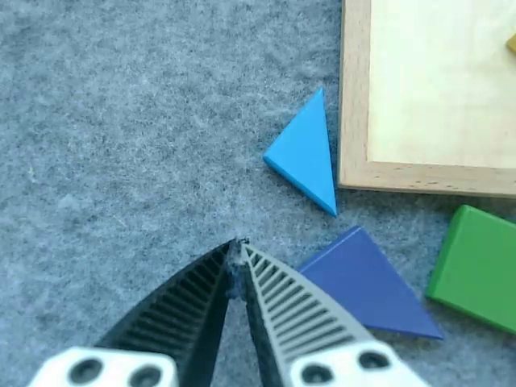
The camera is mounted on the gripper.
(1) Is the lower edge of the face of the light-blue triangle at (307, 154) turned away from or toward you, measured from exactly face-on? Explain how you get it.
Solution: Normal (right, down, forward): [-0.09, -0.14, -0.99]
Result: toward
